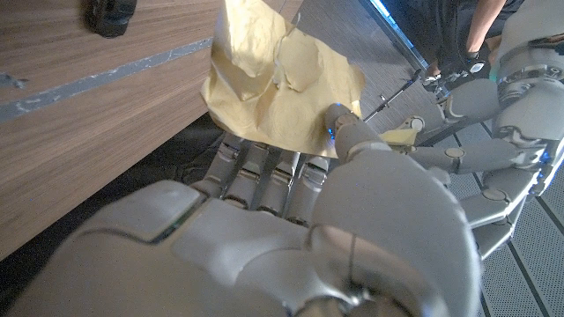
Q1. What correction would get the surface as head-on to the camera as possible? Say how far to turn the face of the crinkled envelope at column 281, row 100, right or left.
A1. Turn it left by 10 deg

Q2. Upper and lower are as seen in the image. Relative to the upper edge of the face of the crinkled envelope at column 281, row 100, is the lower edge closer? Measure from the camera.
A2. Yes

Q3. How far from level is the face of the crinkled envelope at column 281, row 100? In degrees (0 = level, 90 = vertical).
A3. 84 deg

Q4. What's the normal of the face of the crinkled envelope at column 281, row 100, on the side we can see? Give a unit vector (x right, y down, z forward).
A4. [0.15, -0.14, -0.98]

